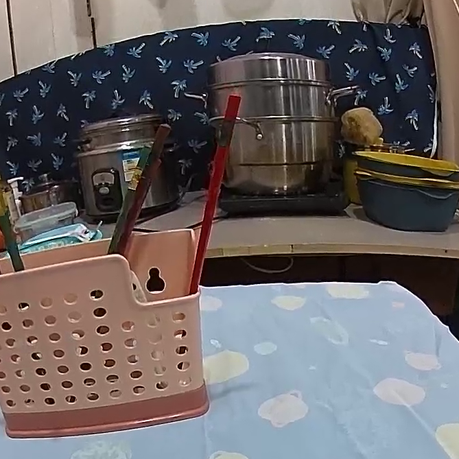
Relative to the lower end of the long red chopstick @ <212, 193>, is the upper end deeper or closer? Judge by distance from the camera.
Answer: Closer.
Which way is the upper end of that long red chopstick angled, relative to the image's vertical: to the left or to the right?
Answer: Right.
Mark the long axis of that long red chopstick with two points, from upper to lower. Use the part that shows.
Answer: <234, 94> and <193, 294>
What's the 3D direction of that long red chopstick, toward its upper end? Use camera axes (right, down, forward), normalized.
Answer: (0.20, -0.95, -0.23)
